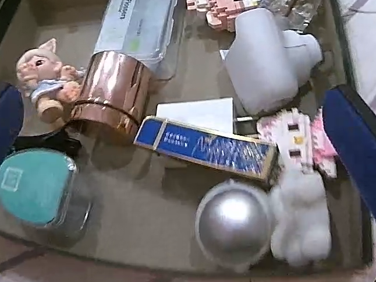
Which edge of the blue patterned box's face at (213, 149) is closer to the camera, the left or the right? Right
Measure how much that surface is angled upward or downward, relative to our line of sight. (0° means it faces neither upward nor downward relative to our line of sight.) 21° up
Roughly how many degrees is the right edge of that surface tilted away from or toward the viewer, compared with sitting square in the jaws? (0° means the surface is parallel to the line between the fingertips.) 19° toward
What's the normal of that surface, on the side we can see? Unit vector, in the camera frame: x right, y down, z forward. [-0.28, -0.37, -0.88]
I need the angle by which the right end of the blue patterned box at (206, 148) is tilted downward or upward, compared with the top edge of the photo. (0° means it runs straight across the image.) 15° down
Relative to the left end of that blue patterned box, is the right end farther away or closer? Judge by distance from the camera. Closer
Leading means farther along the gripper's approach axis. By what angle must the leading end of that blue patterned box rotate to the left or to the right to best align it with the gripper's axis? Turn it 60° right
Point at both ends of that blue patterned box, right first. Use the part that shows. (275, 164) and (138, 129)
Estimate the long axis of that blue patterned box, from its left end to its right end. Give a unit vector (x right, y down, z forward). [0.88, 0.25, -0.39]
